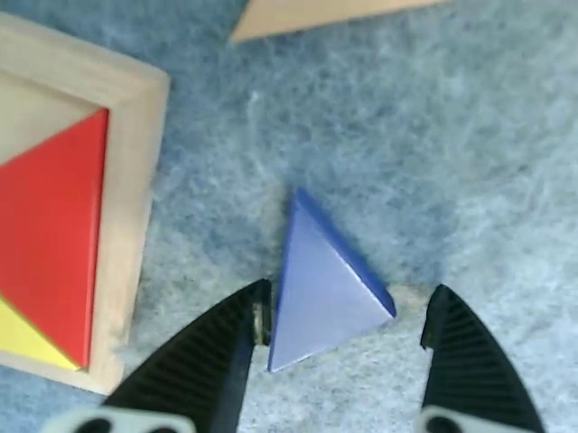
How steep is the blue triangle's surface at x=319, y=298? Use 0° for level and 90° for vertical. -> 1 degree
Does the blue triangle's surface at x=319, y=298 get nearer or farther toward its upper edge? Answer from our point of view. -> Nearer
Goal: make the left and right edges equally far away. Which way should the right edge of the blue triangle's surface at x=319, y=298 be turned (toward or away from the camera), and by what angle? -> Turn it away from the camera by 3 degrees
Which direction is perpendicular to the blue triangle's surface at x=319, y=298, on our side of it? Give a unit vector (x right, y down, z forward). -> x=-0.10, y=0.49, z=-0.86
